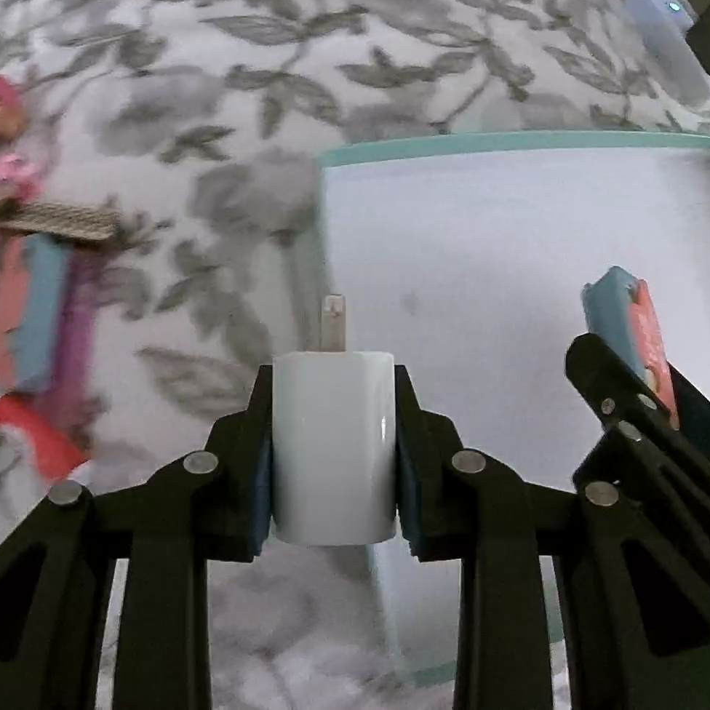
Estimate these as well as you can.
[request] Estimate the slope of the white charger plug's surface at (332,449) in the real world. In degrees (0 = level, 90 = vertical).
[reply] 3 degrees
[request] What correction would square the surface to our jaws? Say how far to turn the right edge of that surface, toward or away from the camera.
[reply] Turn it 1 degree away from the camera
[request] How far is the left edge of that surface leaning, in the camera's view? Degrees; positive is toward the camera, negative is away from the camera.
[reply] 0
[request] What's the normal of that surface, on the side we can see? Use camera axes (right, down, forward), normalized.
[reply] x=0.05, y=-0.07, z=-1.00
